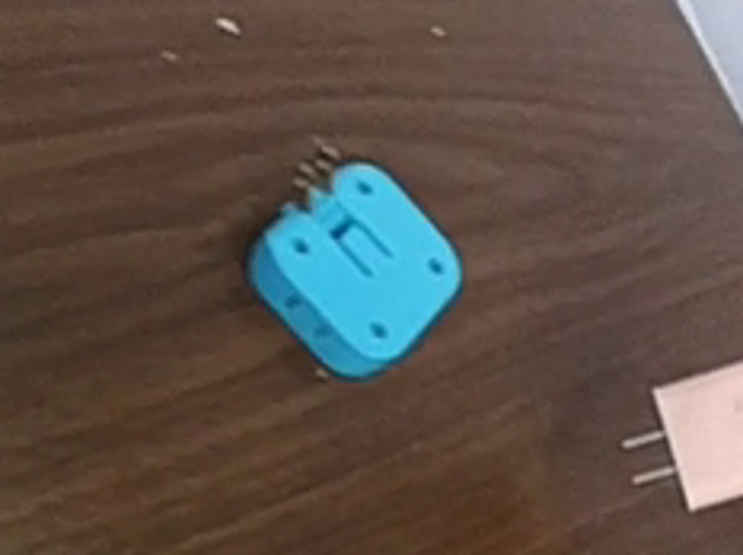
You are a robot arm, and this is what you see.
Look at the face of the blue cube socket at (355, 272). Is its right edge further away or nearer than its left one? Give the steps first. Normal (right, down, forward): [0.55, -0.43, -0.72]
Result: Further away.
